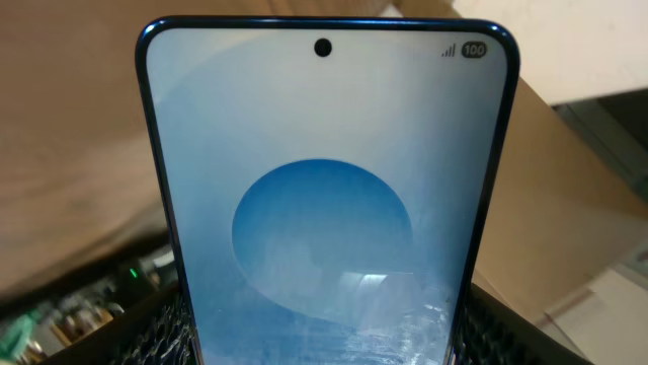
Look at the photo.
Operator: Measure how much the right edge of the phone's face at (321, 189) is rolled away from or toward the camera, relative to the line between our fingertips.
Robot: toward the camera by 2 degrees
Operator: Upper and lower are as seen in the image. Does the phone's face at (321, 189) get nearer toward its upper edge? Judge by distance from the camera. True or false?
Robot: true
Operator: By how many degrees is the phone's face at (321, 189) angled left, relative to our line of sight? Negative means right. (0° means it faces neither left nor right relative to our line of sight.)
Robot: 3
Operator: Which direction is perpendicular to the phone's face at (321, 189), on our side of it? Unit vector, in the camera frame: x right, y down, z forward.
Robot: (-0.04, 0.34, -0.94)
